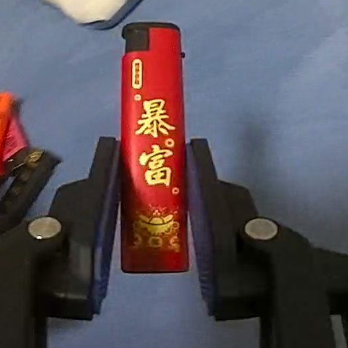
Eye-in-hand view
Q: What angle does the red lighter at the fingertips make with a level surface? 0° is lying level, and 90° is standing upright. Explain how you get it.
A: Ends: upper <153, 23>; lower <152, 272>
Axis, lower to upper (right, down, forward): [-0.01, -0.99, 0.11]
Up: [-0.30, -0.40, -0.86]
Result: 18 degrees
